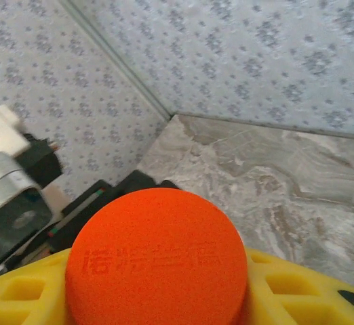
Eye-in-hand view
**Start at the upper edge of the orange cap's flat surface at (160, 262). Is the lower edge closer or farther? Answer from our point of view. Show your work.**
Normal (right, down, forward): x=-0.01, y=-0.63, z=-0.77
Result: Closer.

